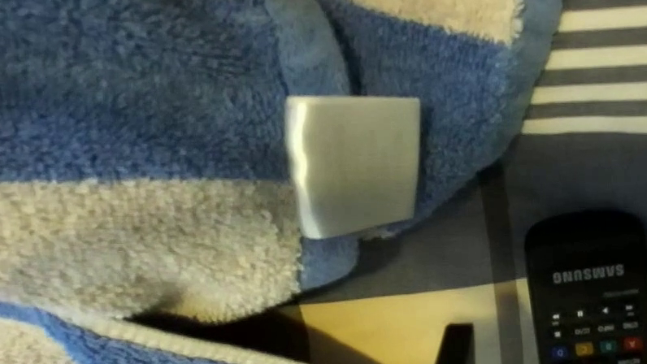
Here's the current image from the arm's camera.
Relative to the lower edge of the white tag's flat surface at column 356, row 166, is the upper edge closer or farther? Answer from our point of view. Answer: Closer.
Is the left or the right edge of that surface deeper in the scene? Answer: Right.
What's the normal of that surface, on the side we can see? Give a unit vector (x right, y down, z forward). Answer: x=0.27, y=0.29, z=-0.92
